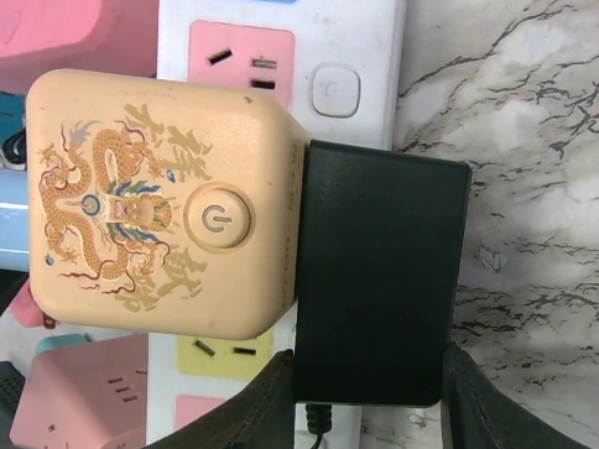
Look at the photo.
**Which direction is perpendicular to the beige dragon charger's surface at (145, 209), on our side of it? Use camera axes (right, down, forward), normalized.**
(-0.16, -0.01, -0.99)

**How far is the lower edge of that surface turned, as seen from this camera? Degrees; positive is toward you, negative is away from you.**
1

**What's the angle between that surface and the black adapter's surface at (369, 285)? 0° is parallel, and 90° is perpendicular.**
8°

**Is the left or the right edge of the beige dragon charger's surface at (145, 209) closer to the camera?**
right

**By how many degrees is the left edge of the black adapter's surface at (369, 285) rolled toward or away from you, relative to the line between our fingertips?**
toward by 7°

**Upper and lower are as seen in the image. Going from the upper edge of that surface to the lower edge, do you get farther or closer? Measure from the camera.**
farther

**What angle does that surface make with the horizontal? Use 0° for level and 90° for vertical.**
36°

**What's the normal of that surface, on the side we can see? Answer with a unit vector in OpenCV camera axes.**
(-0.08, 0.10, -0.99)

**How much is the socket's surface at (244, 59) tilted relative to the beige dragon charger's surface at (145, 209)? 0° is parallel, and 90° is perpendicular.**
4°

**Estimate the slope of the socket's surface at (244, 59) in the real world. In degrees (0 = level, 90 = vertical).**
29°

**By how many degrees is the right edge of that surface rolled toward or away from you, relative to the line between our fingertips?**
away by 1°

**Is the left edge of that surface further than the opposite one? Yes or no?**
yes

